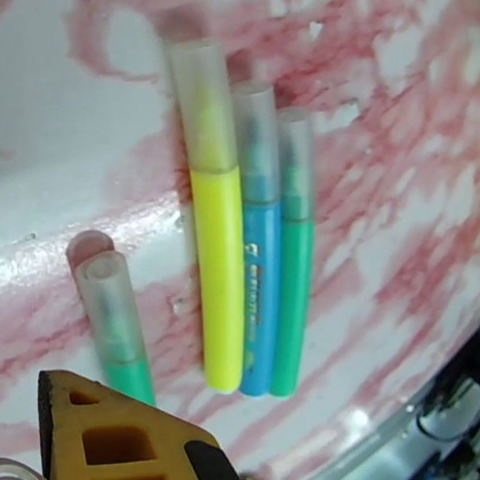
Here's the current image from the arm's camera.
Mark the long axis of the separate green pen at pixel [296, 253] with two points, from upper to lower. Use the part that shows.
[292, 108] and [282, 396]
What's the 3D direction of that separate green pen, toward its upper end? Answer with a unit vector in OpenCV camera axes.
[-0.06, -0.85, -0.53]
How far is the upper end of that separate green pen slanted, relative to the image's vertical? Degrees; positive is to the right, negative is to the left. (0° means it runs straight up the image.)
2
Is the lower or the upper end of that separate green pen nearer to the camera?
The upper end.
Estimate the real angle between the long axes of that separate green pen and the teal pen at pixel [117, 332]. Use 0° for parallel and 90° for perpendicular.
3 deg.
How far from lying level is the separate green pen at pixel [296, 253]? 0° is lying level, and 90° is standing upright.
2 deg.
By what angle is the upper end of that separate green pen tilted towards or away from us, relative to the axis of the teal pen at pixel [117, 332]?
0 deg.
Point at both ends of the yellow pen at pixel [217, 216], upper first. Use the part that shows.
[192, 39] and [222, 392]
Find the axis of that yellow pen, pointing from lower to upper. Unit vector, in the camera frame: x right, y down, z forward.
[-0.06, -0.84, -0.54]
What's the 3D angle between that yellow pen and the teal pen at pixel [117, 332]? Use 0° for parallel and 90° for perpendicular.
4 deg.
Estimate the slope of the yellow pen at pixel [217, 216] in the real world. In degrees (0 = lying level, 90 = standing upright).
2 deg.
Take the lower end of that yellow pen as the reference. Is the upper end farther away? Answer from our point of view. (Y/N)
N
